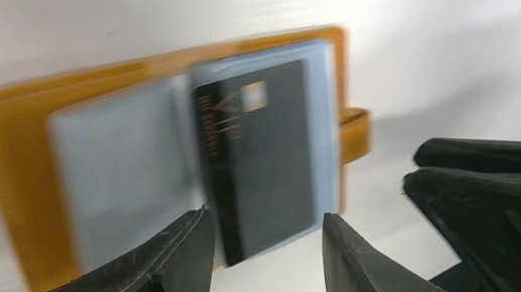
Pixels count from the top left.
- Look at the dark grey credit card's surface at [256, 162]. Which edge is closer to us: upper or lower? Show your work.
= Normal (right, down, forward): x=0.57, y=0.26, z=-0.78
Result: upper
